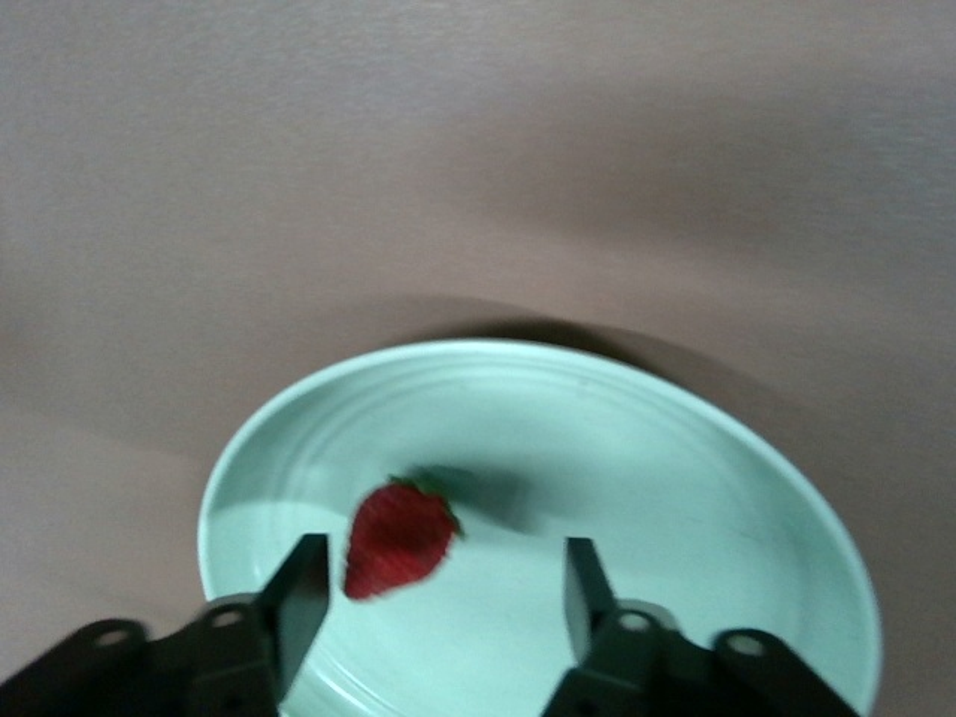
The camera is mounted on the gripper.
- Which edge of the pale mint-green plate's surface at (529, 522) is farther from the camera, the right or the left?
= left
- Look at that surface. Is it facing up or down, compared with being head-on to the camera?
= down
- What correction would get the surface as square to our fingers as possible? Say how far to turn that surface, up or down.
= turn it up by 20°
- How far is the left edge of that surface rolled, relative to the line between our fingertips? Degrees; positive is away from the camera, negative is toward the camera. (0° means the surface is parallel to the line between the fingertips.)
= 11
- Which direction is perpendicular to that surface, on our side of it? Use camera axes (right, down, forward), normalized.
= [-0.20, 0.41, -0.89]
